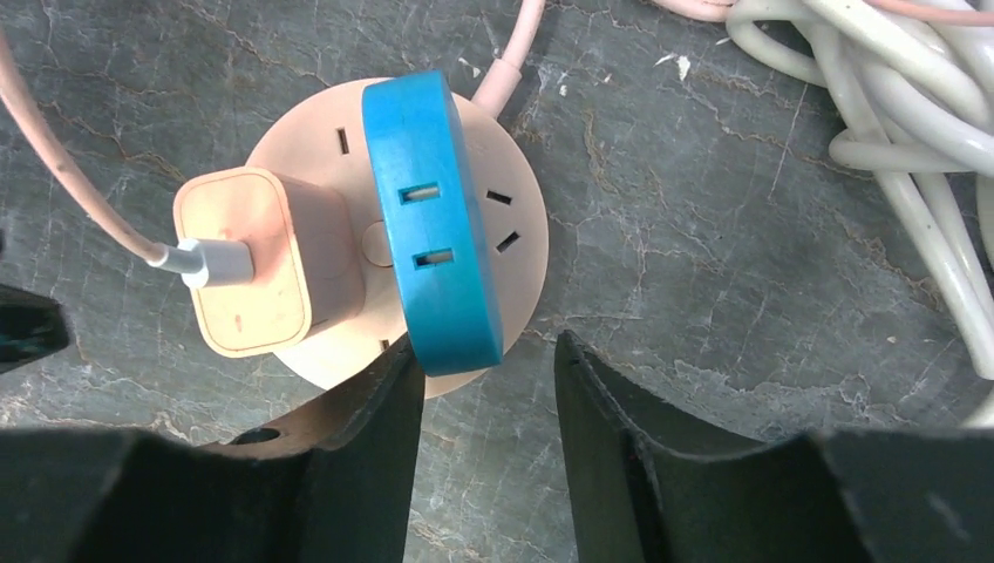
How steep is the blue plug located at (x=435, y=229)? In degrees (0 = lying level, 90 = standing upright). 0 degrees
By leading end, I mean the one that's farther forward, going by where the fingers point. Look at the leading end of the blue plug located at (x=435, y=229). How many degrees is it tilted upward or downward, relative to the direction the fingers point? upward by 43 degrees
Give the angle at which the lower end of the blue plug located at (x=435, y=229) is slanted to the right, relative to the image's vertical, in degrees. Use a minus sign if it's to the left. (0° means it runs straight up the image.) 13
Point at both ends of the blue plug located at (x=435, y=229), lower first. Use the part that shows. (x=467, y=371) and (x=401, y=77)
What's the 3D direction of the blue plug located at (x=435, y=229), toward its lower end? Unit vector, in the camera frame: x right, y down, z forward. [0.21, 0.97, 0.07]
